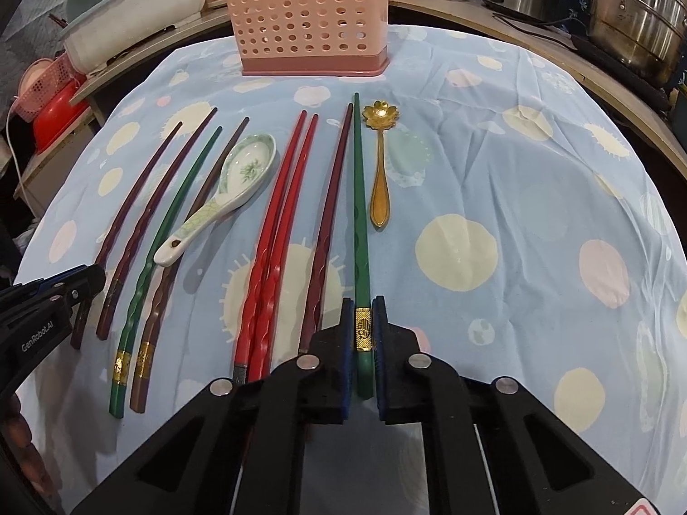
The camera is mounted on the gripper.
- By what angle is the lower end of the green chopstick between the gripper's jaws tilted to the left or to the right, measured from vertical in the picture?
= 2 degrees to the right
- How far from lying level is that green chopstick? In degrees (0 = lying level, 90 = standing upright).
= 3 degrees
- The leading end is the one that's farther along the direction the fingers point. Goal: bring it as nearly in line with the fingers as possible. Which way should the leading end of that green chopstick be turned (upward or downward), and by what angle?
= turn it 39 degrees downward
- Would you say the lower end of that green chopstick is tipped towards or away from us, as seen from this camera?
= towards us
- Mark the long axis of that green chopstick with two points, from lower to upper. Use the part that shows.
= <365, 399> and <356, 93>
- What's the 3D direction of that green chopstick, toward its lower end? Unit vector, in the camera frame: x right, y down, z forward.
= [-0.01, 0.84, -0.54]
